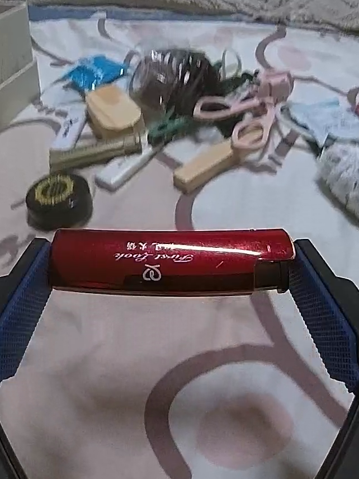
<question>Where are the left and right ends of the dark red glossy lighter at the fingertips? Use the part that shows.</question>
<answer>(49, 259) and (294, 259)</answer>
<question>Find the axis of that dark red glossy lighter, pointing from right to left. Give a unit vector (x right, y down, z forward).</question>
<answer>x=-1.00, y=0.00, z=0.00</answer>
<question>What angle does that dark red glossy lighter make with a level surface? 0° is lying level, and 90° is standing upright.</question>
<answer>1°</answer>
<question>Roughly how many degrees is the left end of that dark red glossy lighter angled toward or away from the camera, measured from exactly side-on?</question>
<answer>2° away</answer>
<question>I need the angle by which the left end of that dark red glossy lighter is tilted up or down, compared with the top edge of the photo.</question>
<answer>0°</answer>
